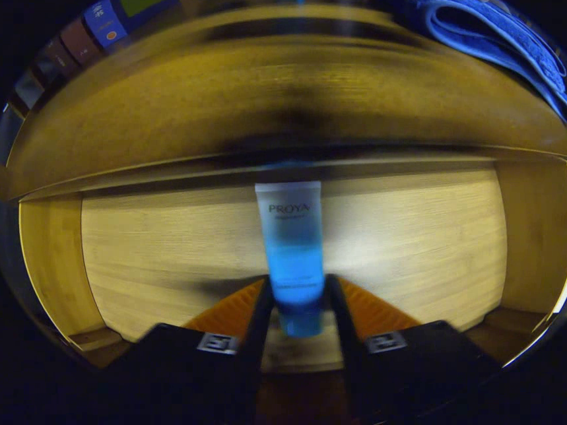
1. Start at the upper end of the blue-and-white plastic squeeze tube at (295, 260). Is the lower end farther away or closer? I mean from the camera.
Farther away.
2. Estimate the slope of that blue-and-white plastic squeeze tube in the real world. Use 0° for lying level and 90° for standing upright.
14°.
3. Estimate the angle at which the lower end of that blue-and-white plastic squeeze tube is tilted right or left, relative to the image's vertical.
5° right.
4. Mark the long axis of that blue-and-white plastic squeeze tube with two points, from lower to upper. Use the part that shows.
(303, 338) and (288, 181)
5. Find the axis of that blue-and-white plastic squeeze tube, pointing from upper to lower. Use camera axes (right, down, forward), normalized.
x=0.07, y=0.98, z=0.17
